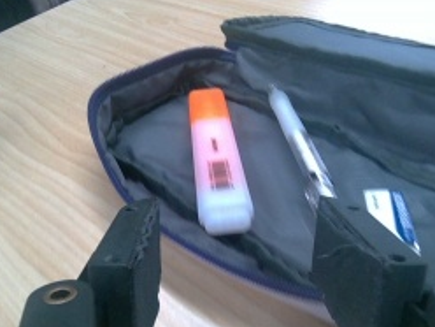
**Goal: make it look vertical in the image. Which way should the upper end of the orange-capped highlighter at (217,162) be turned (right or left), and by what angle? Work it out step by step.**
Ends: upper (204,88); lower (229,233)
Result: Turn it 10° right

